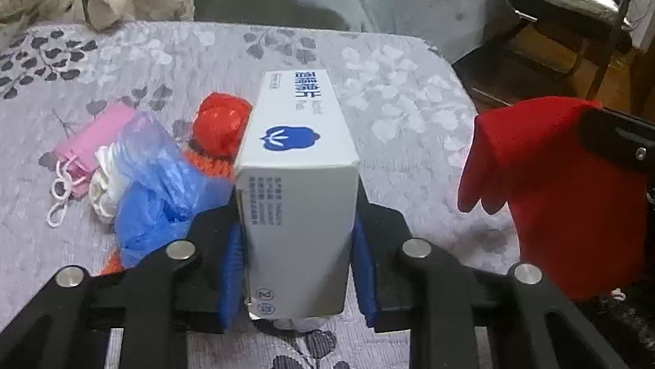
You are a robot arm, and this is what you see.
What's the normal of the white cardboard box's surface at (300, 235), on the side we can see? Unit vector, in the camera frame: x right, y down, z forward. x=0.09, y=0.49, z=-0.87
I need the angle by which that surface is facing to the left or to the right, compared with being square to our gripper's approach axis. 0 deg
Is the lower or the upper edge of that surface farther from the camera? lower
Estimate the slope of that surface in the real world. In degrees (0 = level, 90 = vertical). 68 deg
